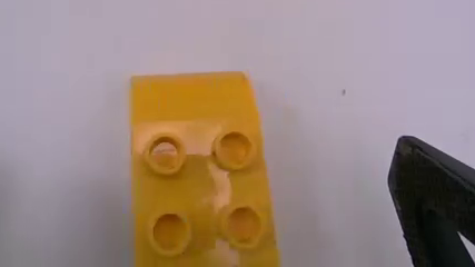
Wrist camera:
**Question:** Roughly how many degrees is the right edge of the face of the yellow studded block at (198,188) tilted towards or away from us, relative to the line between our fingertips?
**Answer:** Away by 5 deg

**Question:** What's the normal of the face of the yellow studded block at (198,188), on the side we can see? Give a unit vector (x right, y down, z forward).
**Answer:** (0.20, -0.14, -0.97)

